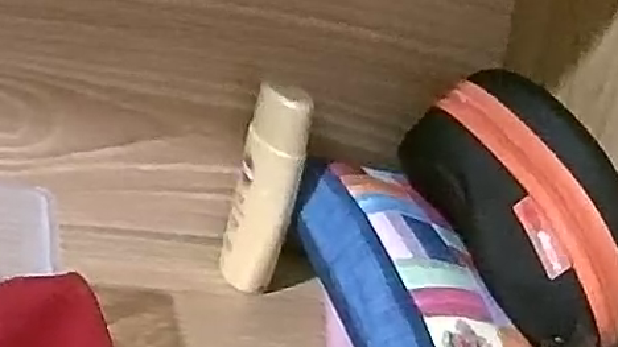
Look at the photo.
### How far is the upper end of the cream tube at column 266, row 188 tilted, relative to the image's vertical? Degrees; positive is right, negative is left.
13

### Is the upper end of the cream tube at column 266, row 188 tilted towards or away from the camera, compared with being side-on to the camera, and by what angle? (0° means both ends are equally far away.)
towards the camera by 24 deg

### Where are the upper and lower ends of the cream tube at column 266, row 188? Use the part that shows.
column 286, row 85 and column 241, row 290

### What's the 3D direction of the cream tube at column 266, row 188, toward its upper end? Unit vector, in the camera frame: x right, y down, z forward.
x=0.24, y=-0.90, z=-0.36

